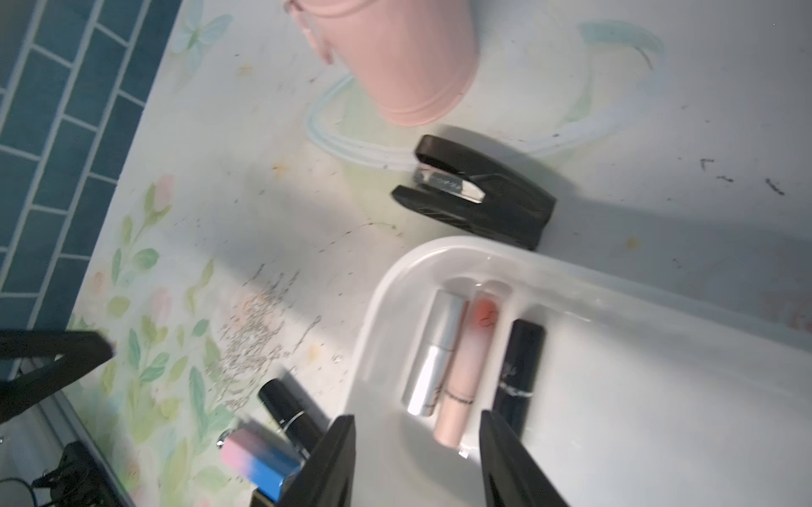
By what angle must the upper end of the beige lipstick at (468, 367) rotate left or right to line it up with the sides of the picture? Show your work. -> Ends: upper (488, 296); lower (444, 445)
Result: turn it left by 16°
